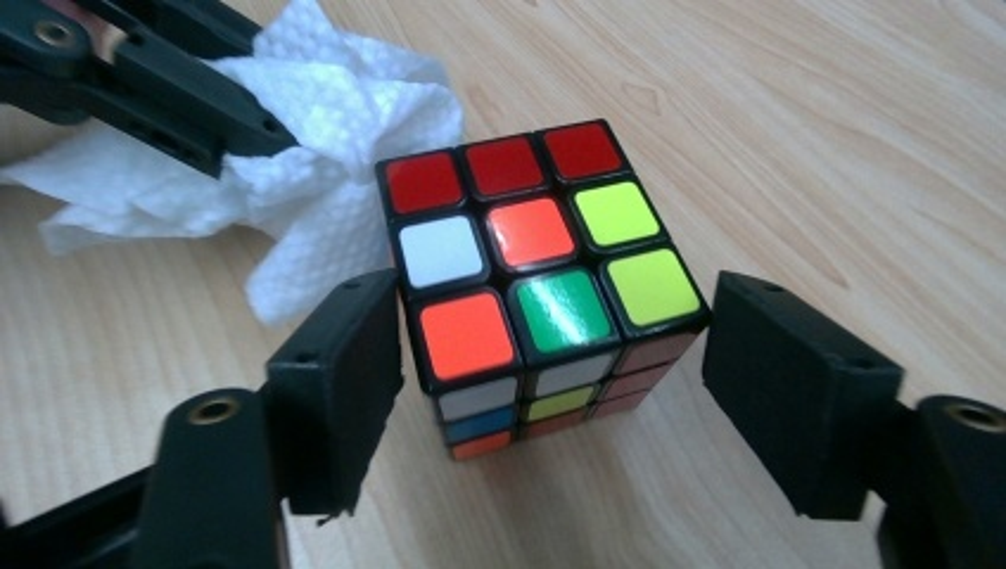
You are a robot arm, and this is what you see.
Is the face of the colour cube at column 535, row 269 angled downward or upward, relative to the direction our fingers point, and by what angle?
45 degrees upward
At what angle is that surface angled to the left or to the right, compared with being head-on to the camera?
7 degrees to the right
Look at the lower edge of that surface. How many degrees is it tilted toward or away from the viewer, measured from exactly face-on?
29 degrees toward the viewer
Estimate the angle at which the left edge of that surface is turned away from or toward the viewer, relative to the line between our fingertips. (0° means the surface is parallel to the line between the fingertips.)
2 degrees toward the viewer
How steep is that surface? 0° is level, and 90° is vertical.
3 degrees
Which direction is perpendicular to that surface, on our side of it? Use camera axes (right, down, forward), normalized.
[0.05, -0.45, -0.89]
